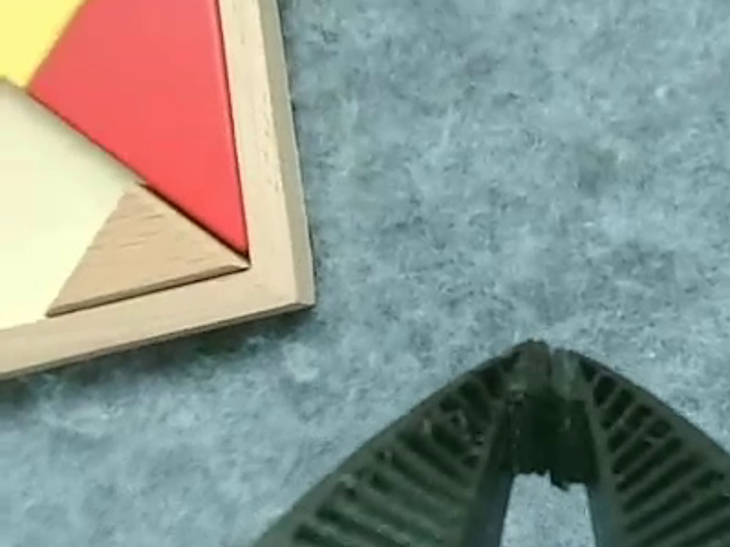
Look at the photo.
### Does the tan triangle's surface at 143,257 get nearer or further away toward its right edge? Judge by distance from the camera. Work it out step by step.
Normal (right, down, forward): x=-0.45, y=-0.04, z=-0.89
Result: nearer

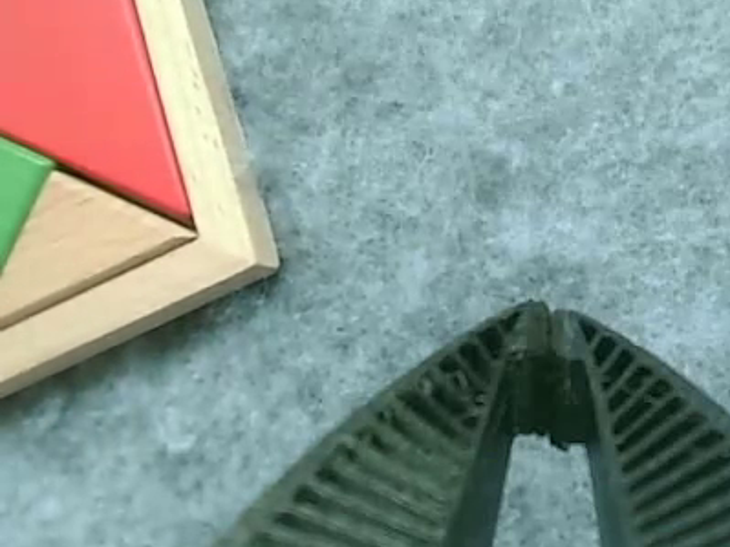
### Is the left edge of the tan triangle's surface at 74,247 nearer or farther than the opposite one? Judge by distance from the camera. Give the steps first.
Normal (right, down, forward): x=-0.40, y=-0.10, z=-0.91
Result: farther

